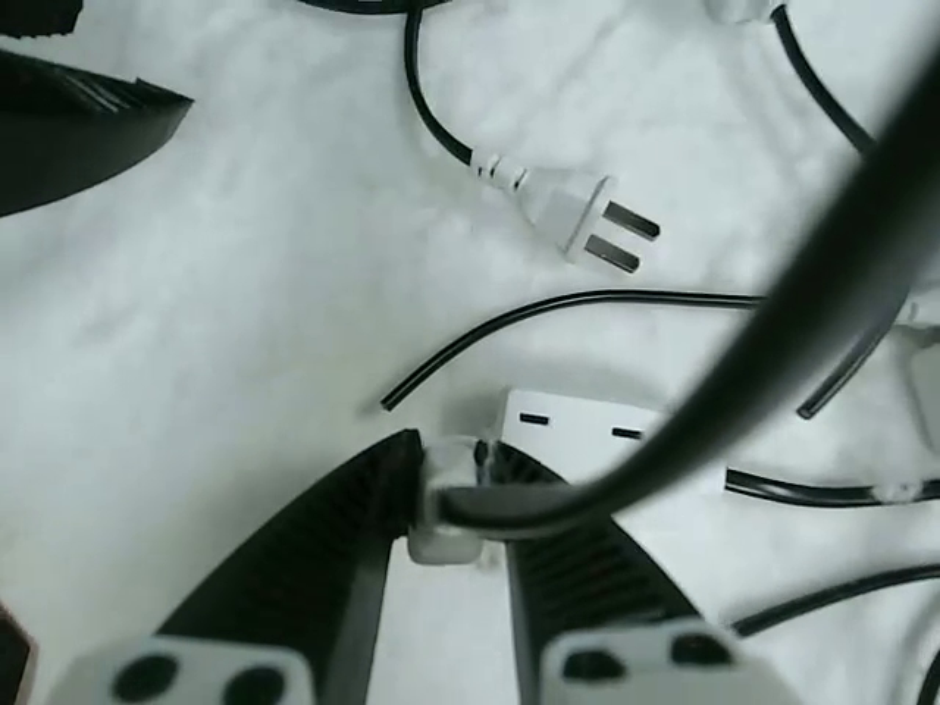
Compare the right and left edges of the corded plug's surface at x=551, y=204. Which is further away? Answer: left
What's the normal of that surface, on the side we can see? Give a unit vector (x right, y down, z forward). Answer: [-0.26, 0.07, -0.96]
